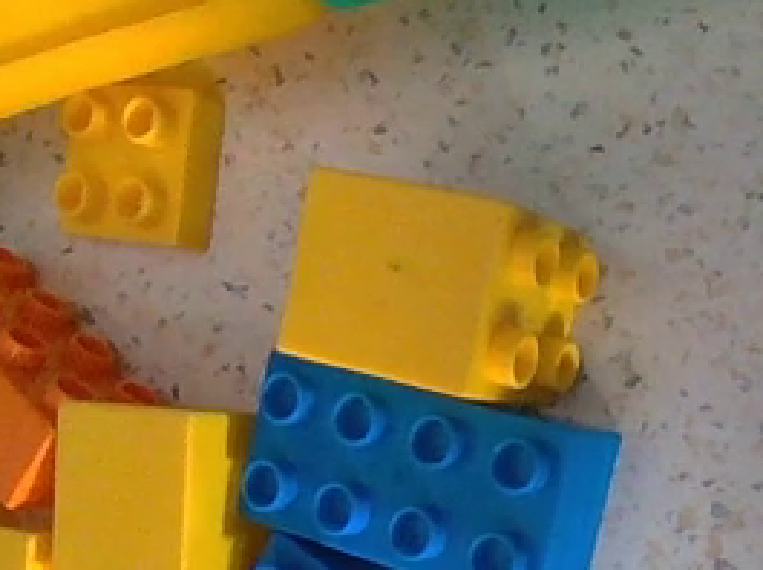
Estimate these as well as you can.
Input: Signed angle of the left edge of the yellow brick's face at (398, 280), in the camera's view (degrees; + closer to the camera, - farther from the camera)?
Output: -33
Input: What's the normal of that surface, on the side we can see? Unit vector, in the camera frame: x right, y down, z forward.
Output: (-0.55, -0.12, -0.83)
